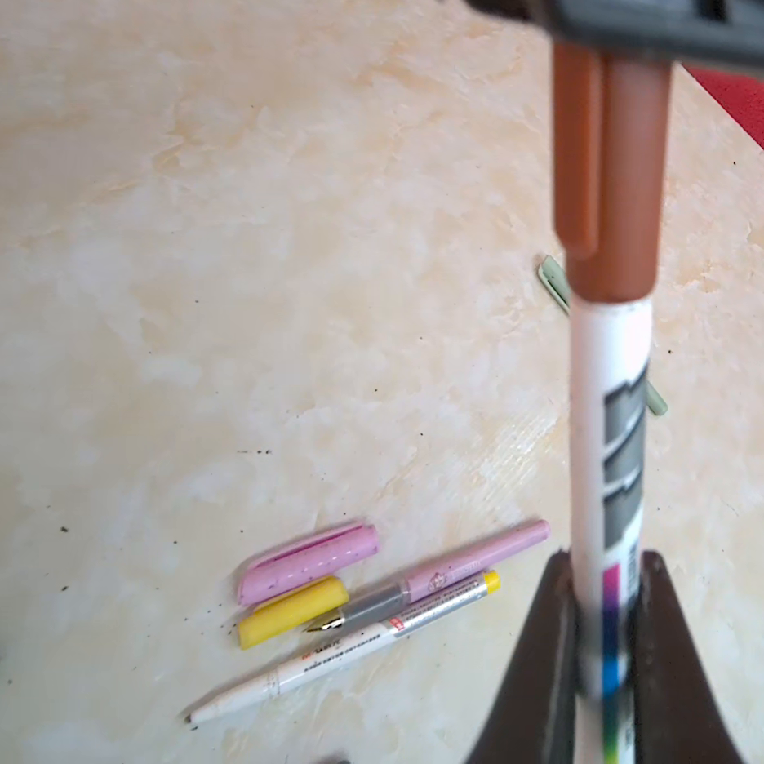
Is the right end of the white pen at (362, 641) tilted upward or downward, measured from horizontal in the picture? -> upward
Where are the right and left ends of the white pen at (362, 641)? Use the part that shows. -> (498, 577) and (186, 723)
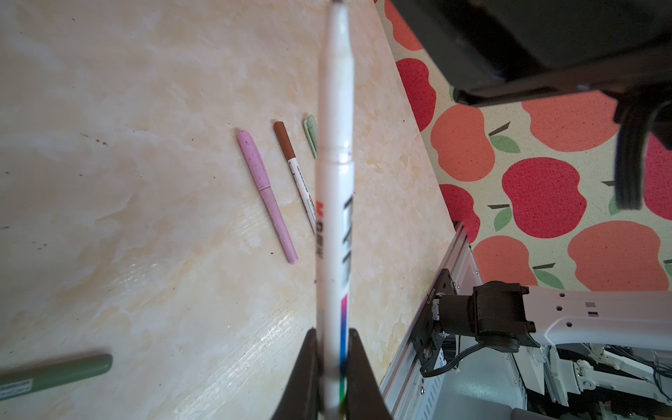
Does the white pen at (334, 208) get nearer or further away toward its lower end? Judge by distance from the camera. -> further away
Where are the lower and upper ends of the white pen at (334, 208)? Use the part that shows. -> (330, 419) and (337, 0)
